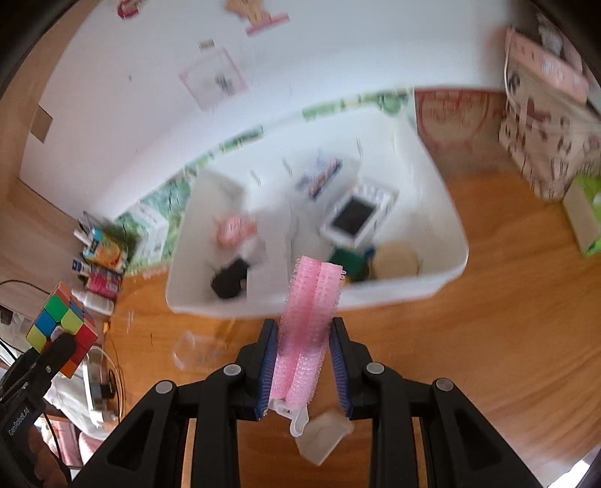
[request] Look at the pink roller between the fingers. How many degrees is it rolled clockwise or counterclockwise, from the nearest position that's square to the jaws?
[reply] Clockwise by 11°.
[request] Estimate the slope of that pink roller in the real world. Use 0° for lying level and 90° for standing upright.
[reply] 19°.
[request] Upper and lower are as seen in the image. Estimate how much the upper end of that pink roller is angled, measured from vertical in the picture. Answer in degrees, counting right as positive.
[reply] 12
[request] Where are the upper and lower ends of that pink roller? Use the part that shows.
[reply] (321,259) and (289,408)
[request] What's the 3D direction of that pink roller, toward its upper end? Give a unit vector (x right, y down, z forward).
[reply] x=0.20, y=-0.98, z=0.04
